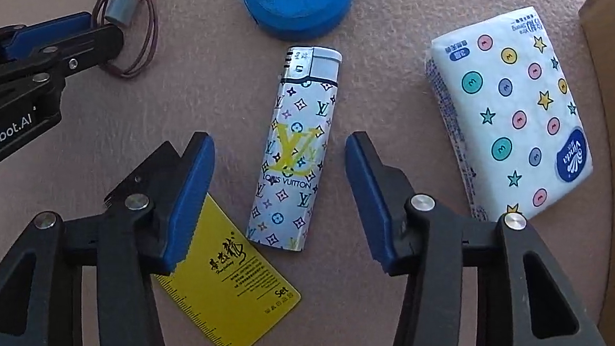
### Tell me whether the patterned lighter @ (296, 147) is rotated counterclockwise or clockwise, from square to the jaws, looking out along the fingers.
clockwise

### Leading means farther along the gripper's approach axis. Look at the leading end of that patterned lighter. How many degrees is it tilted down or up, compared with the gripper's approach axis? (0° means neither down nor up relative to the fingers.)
57 degrees up

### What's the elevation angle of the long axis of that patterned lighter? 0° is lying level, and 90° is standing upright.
0 degrees

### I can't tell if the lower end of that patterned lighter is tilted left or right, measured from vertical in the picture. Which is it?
left

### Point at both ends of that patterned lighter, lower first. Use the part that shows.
(273, 247) and (317, 46)

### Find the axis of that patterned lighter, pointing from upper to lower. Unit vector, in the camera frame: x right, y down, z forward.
[-0.20, 0.98, 0.02]

